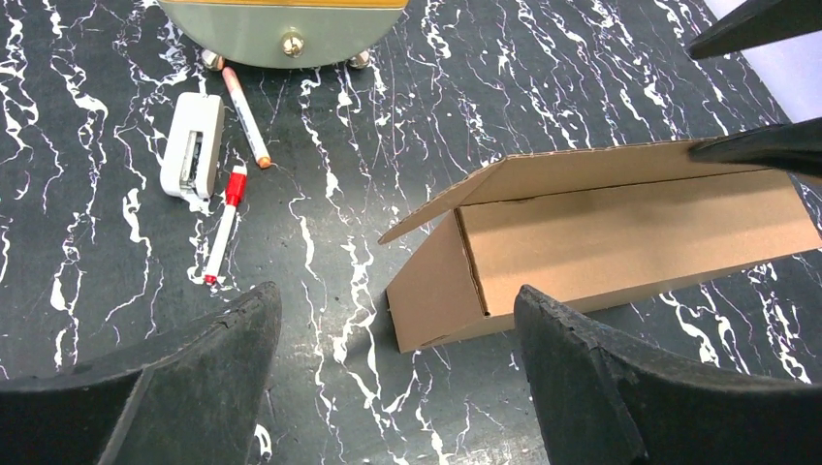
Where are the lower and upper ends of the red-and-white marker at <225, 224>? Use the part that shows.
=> <208, 284> and <242, 165>
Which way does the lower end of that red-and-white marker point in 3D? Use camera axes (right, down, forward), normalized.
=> x=-0.10, y=0.93, z=-0.36
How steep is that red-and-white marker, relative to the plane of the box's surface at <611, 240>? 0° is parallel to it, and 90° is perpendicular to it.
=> 0°
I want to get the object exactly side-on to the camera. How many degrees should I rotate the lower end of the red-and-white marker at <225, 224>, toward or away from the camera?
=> Turn it 18° away from the camera
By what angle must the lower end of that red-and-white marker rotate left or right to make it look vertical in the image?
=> Turn it 16° right
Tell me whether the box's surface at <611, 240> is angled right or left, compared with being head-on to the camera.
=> Right
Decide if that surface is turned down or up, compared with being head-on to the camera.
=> Up
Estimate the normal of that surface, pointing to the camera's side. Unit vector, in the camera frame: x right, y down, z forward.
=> x=0.25, y=-0.33, z=-0.91
